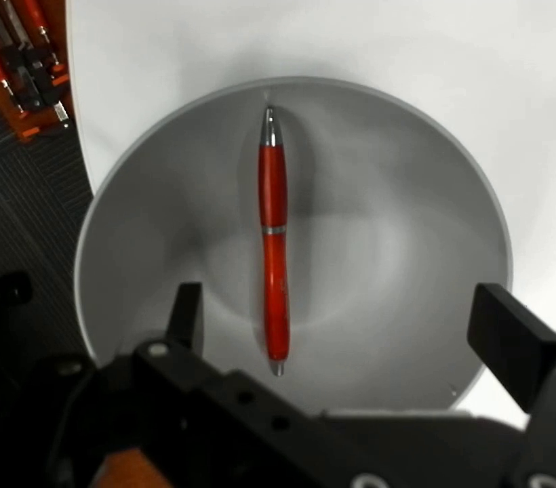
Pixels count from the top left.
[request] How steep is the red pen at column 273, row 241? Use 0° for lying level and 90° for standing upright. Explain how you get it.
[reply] Ends: upper column 269, row 107; lower column 278, row 375
Axis, lower to upper (right, down, forward): [-0.03, -0.90, -0.43]
Up: [0.05, 0.35, -0.93]
Result: 5 degrees.
